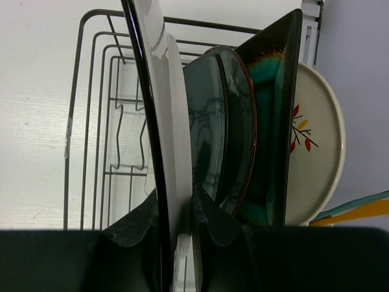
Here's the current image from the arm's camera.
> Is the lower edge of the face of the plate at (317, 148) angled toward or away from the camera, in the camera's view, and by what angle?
3° toward the camera.
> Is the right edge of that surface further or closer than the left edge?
Closer.
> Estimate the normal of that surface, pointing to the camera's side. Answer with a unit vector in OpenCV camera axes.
x=-0.89, y=-0.04, z=-0.46
